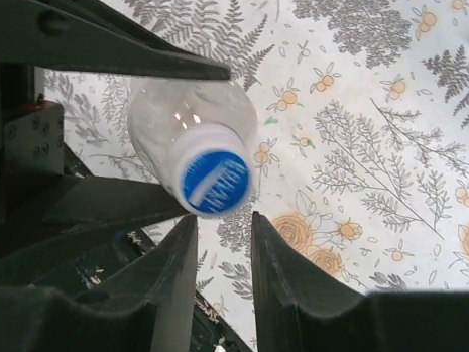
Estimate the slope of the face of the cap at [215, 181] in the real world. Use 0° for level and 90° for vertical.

25°.

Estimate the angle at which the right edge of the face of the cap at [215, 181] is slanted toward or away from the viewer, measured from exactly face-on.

8° away from the viewer.

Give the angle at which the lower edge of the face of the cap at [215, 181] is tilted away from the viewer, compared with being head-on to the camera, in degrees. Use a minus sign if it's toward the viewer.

19

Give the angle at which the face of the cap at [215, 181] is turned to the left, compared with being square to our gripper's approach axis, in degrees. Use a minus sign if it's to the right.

-11

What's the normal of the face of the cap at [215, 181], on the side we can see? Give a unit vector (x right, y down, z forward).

[0.17, 0.32, -0.93]

